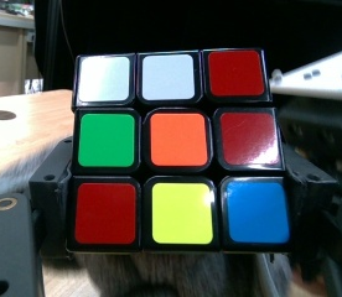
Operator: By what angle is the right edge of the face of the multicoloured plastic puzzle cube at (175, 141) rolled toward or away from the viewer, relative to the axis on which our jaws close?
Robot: toward by 3 degrees
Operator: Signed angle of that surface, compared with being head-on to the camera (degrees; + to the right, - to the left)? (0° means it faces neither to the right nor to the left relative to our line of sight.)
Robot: 4
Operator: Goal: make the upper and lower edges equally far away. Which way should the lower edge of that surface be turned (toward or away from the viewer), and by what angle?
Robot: turn it away from the viewer by 16 degrees
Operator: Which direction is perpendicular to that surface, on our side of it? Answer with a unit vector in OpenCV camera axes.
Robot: [0.05, -0.25, -0.97]
